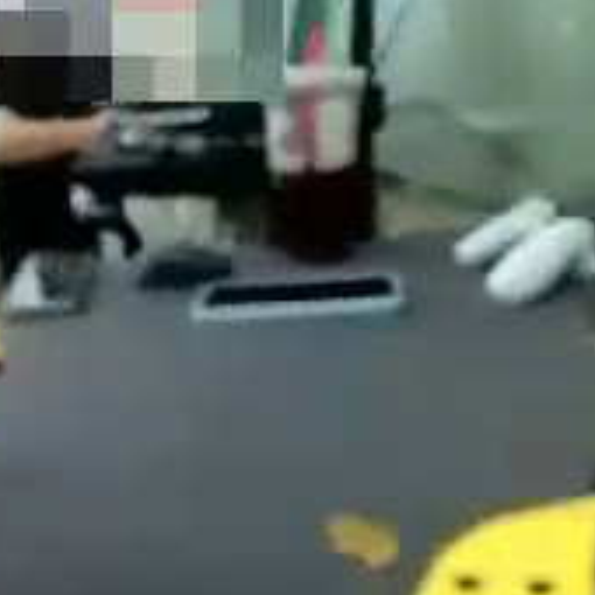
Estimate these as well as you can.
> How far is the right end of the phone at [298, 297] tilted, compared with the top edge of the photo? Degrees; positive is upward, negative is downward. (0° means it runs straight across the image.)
3
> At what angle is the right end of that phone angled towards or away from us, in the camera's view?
Towards us by 7 deg.
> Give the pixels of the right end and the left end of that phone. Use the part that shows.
[404, 291] and [193, 302]
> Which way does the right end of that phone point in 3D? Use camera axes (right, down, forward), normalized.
[0.99, -0.07, -0.12]
